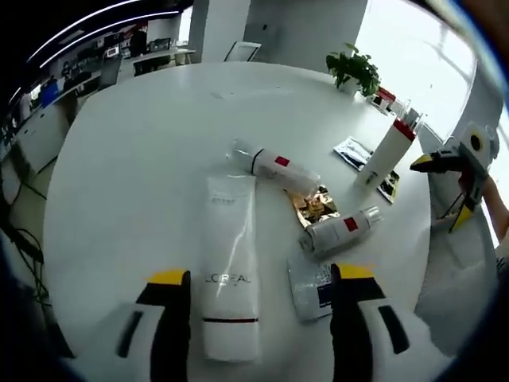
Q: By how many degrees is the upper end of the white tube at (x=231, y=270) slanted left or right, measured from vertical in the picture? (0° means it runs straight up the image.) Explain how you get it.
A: Ends: upper (x=236, y=175); lower (x=232, y=361)
Result: 1 degree right
